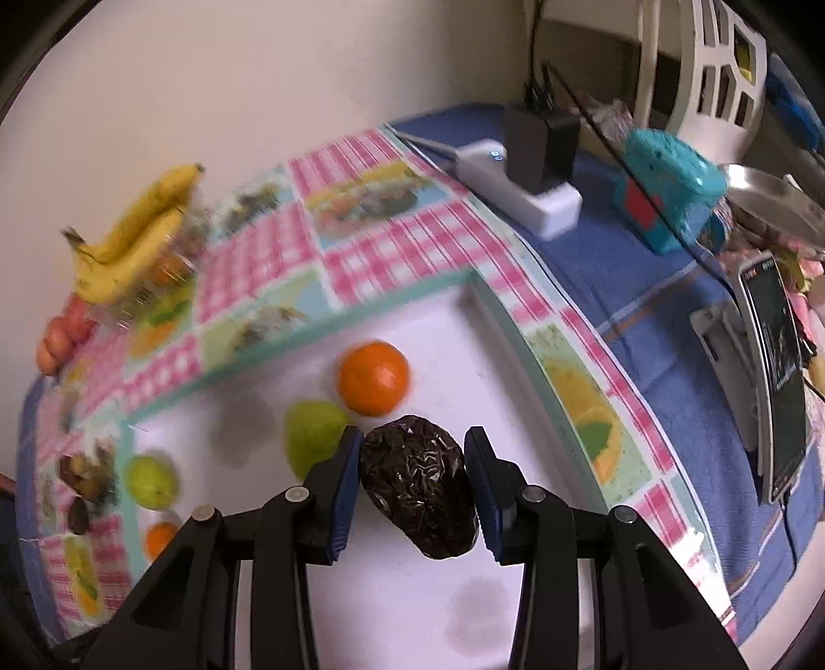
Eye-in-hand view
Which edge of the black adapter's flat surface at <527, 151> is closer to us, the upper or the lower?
The upper edge
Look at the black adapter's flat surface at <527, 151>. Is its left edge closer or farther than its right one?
Farther
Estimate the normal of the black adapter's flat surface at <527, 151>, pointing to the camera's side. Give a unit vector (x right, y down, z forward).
x=-0.82, y=0.55, z=-0.16
